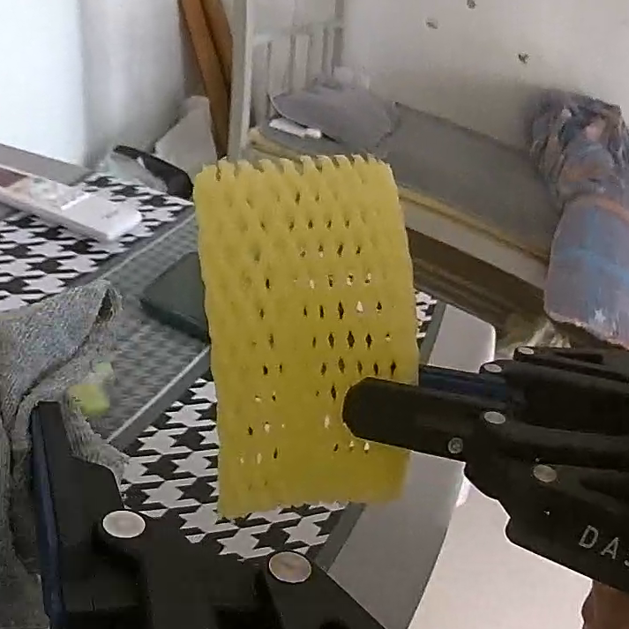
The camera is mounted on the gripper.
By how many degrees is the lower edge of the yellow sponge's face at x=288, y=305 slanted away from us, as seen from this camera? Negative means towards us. -3
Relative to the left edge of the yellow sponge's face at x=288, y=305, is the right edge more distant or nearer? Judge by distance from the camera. more distant
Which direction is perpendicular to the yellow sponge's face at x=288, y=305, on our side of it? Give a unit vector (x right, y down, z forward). x=0.21, y=-0.04, z=-0.98
